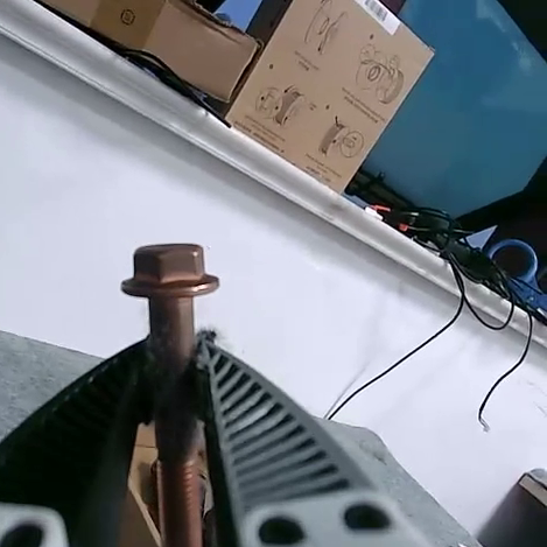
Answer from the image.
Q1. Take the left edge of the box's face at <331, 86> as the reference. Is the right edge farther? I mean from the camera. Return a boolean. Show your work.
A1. Normal (right, down, forward): x=0.43, y=0.42, z=-0.80
Result: True

